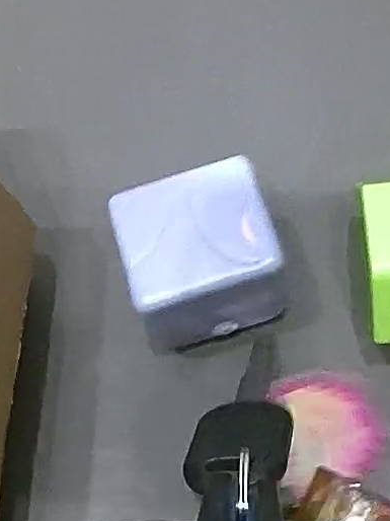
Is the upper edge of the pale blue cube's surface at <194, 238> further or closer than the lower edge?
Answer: further
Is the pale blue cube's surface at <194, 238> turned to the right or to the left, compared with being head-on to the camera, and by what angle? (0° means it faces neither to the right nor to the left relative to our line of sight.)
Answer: 8° to the left
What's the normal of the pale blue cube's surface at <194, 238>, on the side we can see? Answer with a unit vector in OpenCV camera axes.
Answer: [-0.13, -0.39, -0.91]
